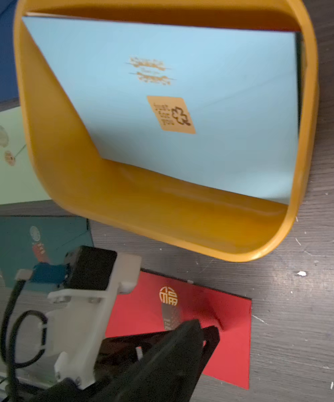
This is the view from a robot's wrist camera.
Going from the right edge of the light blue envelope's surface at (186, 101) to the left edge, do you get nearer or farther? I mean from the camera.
Farther

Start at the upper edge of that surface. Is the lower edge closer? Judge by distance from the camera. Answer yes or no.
No

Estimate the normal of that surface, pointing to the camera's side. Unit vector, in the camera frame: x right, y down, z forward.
(-0.64, 0.58, -0.51)

